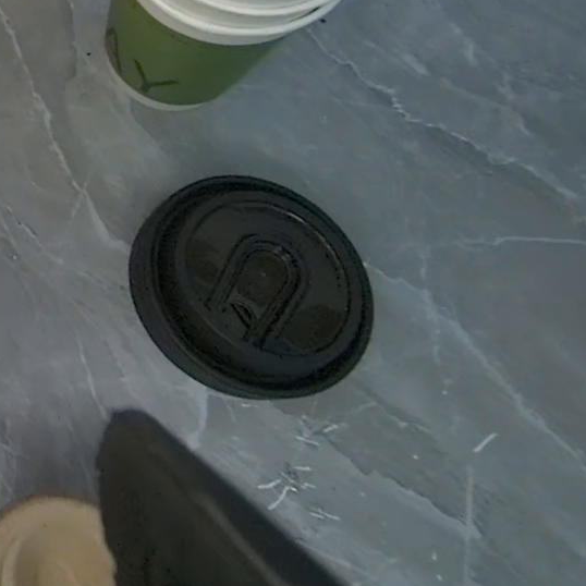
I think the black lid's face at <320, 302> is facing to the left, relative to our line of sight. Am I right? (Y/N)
N
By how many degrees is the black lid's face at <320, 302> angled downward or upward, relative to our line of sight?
10° up
